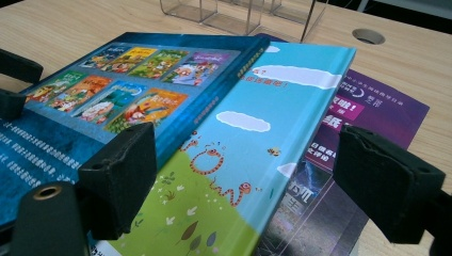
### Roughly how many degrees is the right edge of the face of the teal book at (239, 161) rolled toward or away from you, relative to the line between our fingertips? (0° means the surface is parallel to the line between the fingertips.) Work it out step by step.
Normal (right, down, forward): x=-0.19, y=-0.71, z=-0.68
Line between the fingertips: x=1.00, y=0.01, z=0.01
Result: 11 degrees toward.

